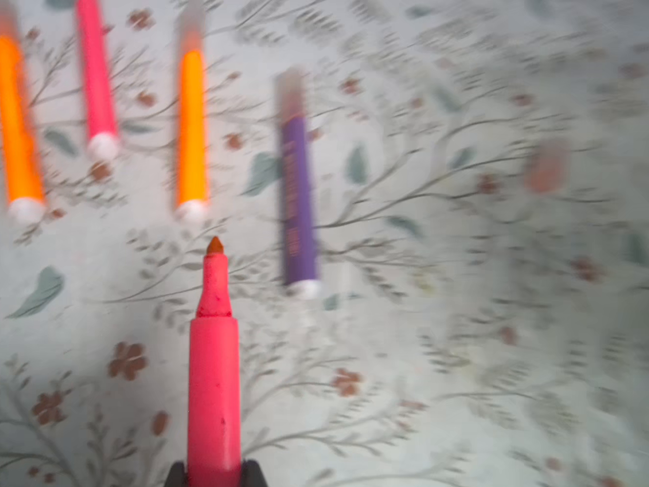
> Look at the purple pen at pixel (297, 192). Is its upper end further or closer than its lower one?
further
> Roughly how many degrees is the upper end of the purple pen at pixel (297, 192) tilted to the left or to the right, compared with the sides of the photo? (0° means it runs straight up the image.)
2 degrees to the left
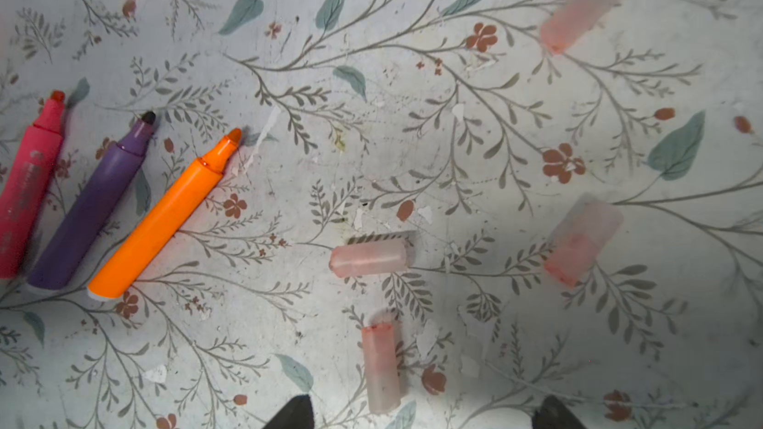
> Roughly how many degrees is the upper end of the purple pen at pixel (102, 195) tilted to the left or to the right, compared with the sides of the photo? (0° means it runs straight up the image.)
31 degrees to the right
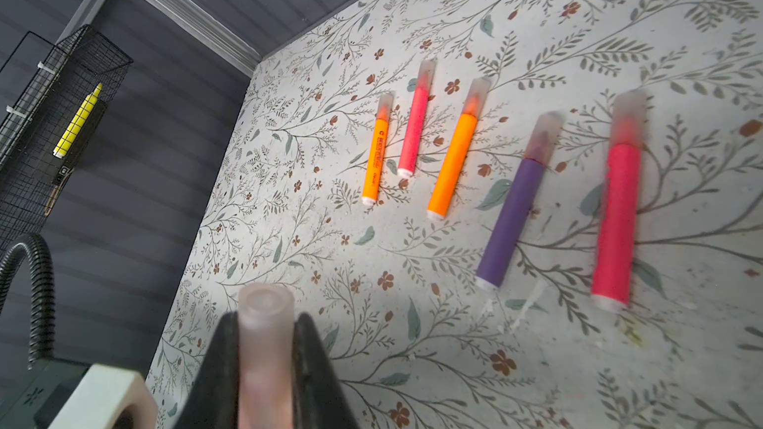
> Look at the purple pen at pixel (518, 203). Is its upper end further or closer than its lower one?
further
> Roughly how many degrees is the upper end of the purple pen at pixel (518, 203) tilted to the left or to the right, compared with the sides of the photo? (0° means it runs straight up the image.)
21 degrees to the right
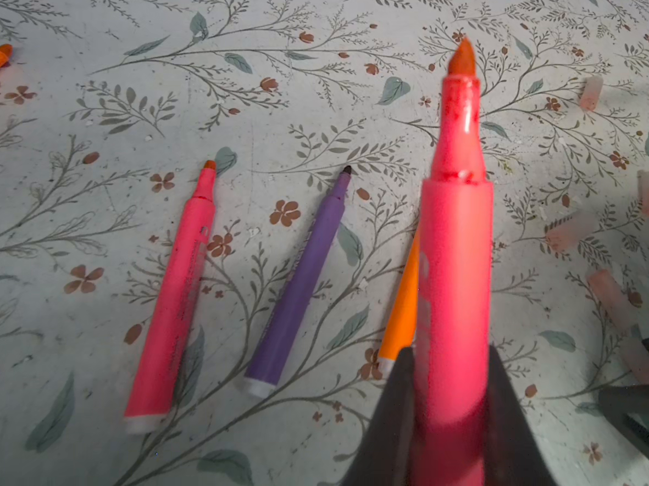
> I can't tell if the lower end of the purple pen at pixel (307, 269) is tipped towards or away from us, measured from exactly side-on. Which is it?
towards us
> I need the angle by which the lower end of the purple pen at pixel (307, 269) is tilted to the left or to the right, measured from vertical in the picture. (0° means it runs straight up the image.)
22 degrees to the left
